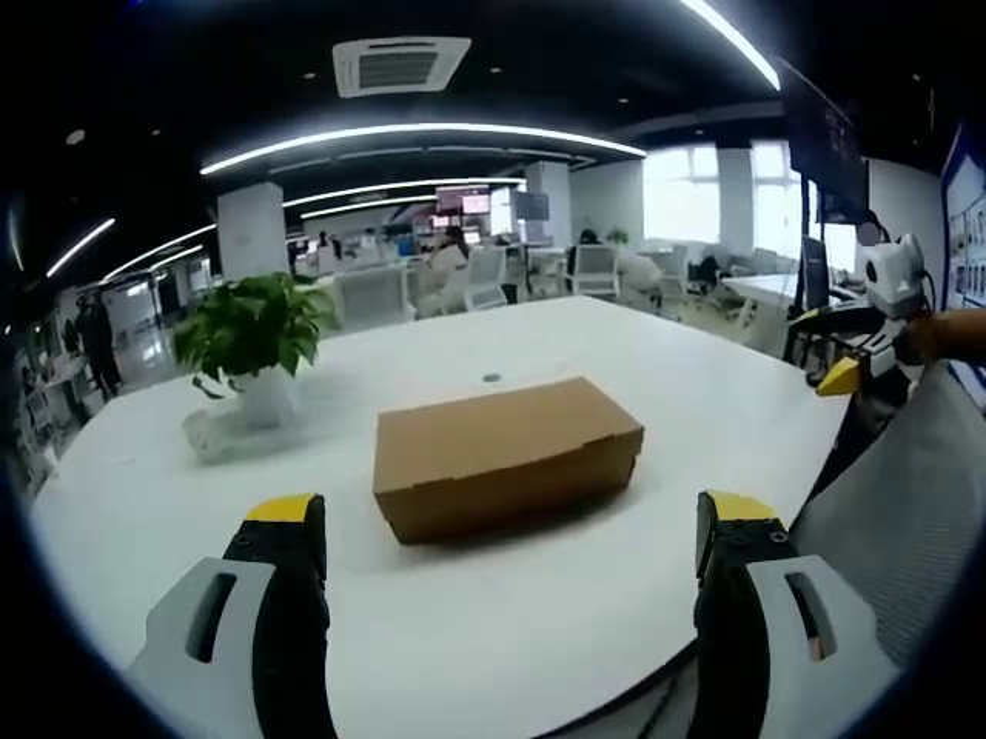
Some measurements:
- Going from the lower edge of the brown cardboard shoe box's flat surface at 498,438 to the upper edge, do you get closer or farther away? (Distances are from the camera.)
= Farther away
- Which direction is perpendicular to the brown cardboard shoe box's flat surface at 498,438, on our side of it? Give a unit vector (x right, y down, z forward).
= (-0.09, -0.91, -0.41)
